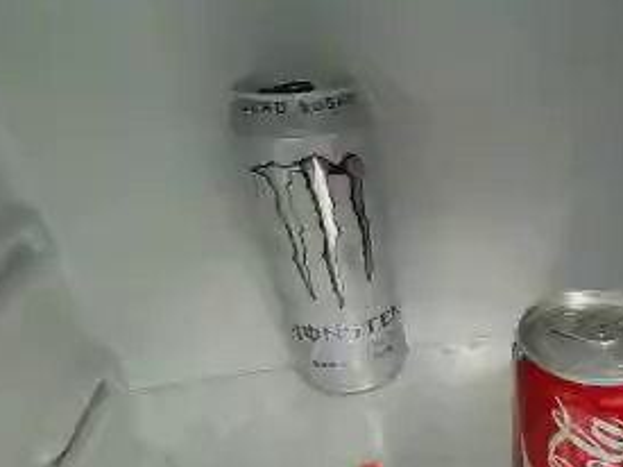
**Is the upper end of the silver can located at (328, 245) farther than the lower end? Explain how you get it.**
Ends: upper (292, 75); lower (360, 391)
Axis, lower to upper (right, down, forward): [-0.17, -0.92, -0.36]
Result: No

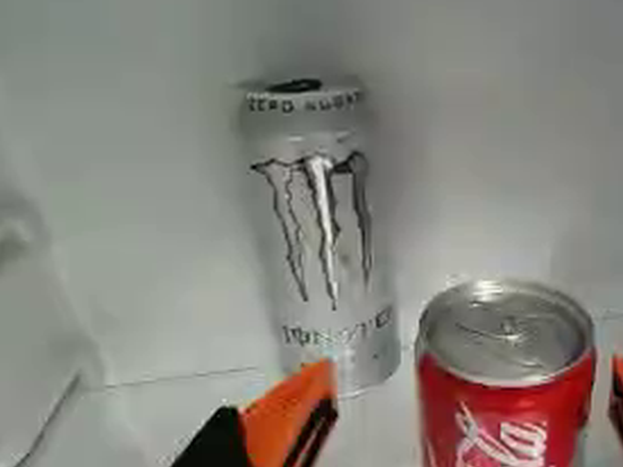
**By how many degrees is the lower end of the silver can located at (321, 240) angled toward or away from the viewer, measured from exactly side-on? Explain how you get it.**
Ends: lower (345, 392); upper (295, 78)
Axis, upper to lower (right, down, forward): [0.14, 0.90, 0.42]
Result: 28 deg away

